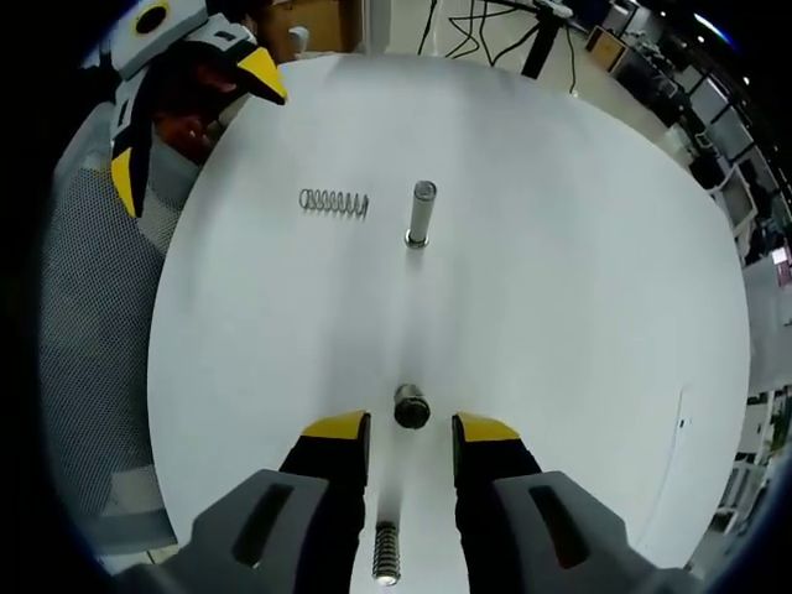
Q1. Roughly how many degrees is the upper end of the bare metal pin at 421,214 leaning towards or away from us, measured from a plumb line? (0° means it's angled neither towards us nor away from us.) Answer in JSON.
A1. {"direction": "none", "degrees": 0}

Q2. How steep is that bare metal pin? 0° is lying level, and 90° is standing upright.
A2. 89°

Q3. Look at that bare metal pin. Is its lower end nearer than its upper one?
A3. nope

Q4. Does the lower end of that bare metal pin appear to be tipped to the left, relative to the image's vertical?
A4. yep

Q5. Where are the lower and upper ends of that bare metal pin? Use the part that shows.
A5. 415,247 and 426,180

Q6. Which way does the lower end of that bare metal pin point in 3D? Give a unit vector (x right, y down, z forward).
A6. x=0.00, y=0.25, z=0.97

